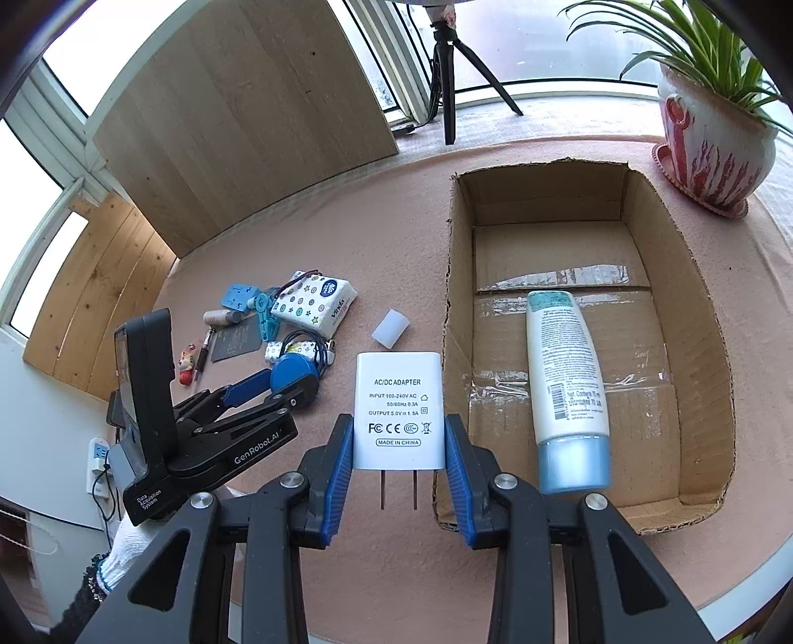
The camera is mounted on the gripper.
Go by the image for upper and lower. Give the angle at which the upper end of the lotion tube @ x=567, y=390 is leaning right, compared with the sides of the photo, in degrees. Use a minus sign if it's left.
-8
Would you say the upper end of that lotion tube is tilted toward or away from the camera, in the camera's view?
away
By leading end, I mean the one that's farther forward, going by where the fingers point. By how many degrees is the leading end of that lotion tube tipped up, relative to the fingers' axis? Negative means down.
41
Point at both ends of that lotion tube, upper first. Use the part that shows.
x=546, y=288 and x=575, y=493
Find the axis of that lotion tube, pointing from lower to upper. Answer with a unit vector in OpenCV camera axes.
x=0.12, y=-0.78, z=0.61
